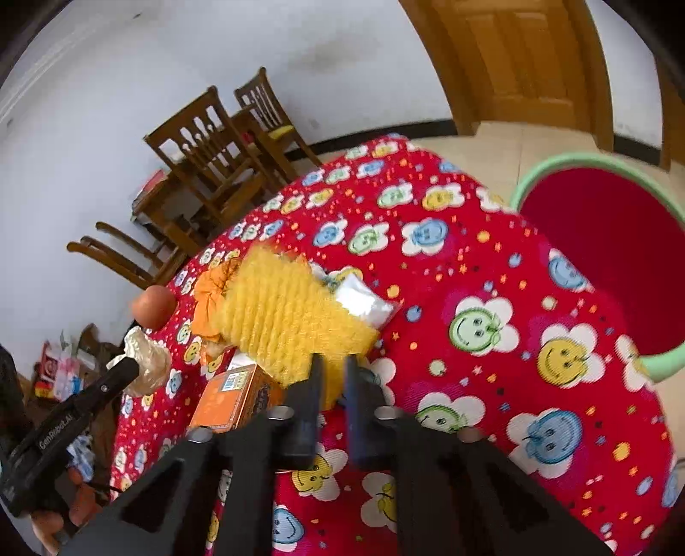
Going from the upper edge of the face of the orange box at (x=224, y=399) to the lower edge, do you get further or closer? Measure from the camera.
closer

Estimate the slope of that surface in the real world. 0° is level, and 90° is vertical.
15 degrees

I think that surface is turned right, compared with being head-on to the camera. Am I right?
no

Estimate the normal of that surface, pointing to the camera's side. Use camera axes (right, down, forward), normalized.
x=-0.47, y=-0.77, z=-0.44

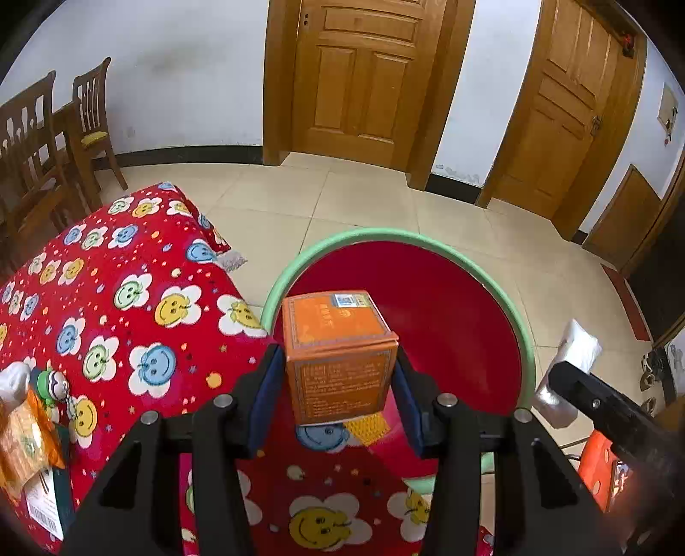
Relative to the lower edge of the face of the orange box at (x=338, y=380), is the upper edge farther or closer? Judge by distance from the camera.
closer

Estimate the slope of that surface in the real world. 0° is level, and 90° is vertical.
70 degrees

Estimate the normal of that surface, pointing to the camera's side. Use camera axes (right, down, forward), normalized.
x=0.19, y=0.49, z=-0.85

